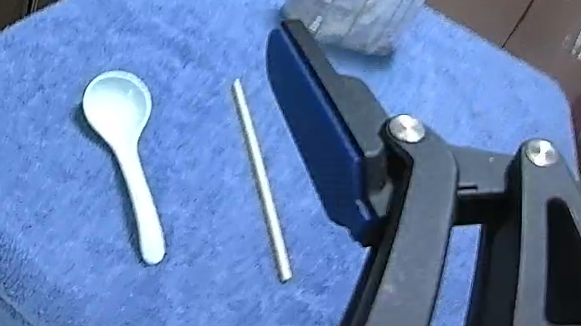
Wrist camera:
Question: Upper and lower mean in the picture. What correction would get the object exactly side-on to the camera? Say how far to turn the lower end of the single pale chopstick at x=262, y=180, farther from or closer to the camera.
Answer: turn it farther from the camera by 29 degrees

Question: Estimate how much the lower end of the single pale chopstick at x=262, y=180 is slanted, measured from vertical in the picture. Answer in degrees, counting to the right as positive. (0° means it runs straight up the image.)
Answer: 15

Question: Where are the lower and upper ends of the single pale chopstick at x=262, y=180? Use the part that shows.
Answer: x=287, y=281 and x=234, y=79

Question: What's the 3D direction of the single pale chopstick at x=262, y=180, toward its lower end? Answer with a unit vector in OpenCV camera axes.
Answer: (0.28, 0.83, -0.48)

